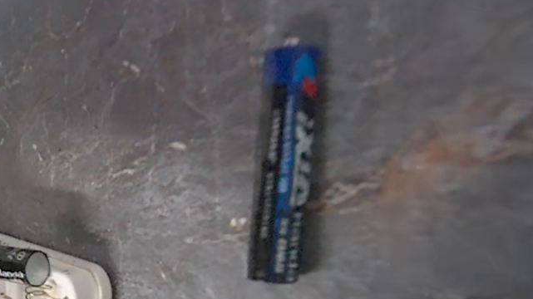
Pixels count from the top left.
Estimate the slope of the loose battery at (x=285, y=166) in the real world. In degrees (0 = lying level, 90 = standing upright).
1°.

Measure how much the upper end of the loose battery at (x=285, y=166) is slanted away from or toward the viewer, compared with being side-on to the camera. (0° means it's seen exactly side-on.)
1° away.

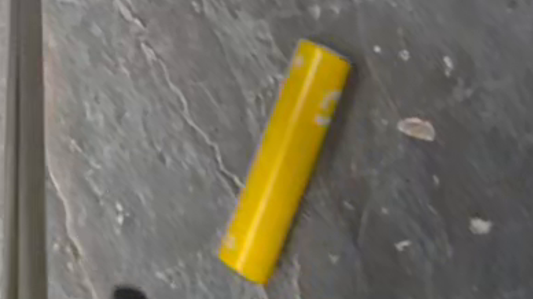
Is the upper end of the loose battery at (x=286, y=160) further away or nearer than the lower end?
Nearer.

